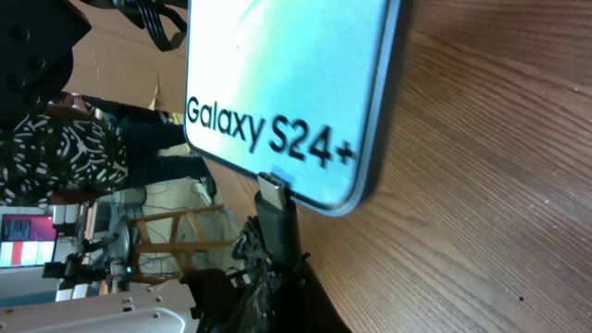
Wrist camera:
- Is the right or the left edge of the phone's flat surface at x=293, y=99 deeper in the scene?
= the left edge
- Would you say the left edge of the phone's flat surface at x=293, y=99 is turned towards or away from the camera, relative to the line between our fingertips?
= away from the camera
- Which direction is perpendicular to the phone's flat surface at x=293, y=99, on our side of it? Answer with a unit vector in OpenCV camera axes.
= x=-0.69, y=0.06, z=-0.72
